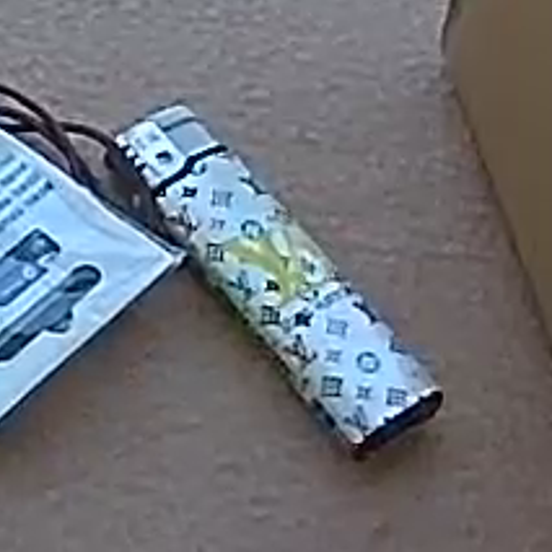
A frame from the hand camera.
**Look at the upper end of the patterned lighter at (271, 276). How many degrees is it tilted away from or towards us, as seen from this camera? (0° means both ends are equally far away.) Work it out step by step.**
Ends: upper (131, 115); lower (406, 440)
Axis, lower to upper (right, down, forward): (-0.61, -0.69, 0.39)
Result: 23° away from us

